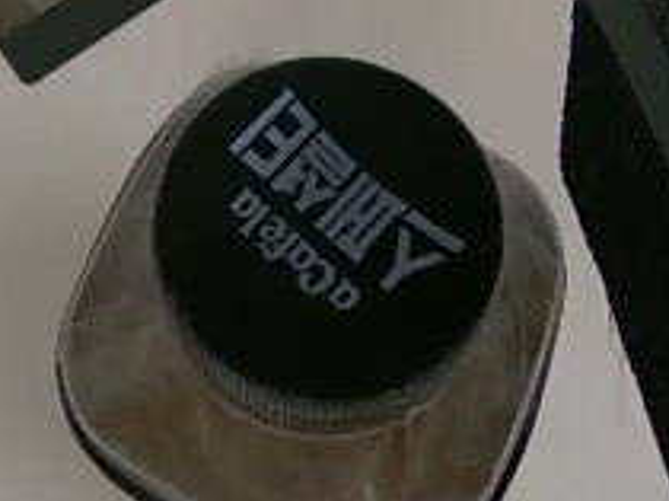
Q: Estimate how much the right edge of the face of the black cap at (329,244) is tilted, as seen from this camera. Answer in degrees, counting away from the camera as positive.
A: 3
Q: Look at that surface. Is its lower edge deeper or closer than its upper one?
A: Closer.
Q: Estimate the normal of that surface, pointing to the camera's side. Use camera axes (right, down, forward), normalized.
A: x=0.06, y=-0.22, z=-0.97
